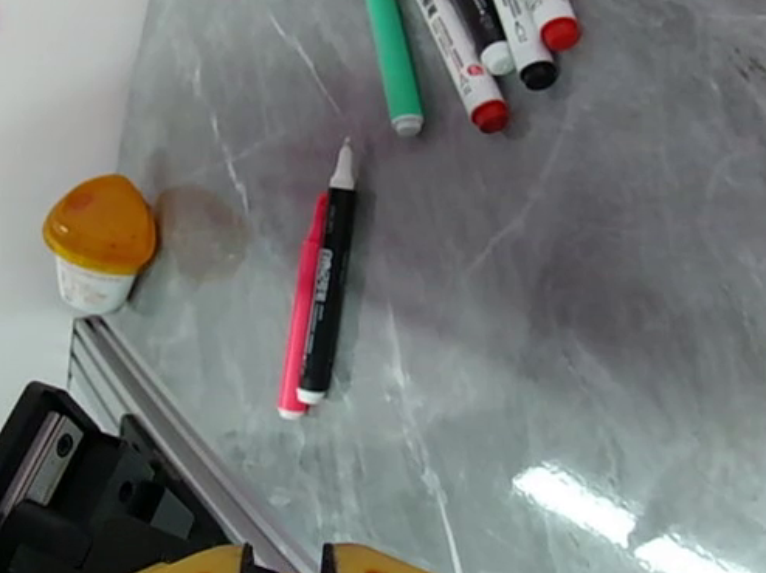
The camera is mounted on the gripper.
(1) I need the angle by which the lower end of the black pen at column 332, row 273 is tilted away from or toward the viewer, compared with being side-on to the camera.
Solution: Away by 6 deg.
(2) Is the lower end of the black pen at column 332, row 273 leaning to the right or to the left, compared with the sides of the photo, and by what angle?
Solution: Left by 8 deg.
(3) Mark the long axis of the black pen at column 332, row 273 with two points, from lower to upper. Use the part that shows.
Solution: column 312, row 405 and column 349, row 140
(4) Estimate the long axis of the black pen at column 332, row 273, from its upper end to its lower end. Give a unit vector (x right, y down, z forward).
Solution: x=-0.14, y=0.98, z=0.10
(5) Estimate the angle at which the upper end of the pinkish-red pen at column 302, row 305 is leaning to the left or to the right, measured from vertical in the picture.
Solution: Right by 10 deg.
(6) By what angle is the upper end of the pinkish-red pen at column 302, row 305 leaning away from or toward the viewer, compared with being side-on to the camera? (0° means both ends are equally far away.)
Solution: Toward by 8 deg.
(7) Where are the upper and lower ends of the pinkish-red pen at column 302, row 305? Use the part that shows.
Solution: column 321, row 192 and column 283, row 418
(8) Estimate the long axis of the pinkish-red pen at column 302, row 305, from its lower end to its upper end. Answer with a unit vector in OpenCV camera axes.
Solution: x=0.17, y=-0.98, z=-0.08
